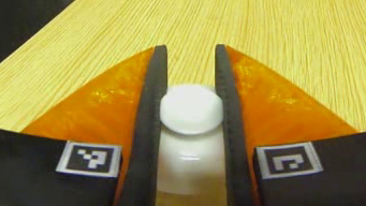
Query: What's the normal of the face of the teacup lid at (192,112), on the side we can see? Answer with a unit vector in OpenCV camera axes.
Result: [0.00, -0.59, -0.81]
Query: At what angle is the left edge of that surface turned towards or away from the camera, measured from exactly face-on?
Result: towards by 1 degree
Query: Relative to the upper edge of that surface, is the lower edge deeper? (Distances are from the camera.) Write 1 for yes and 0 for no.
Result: 0
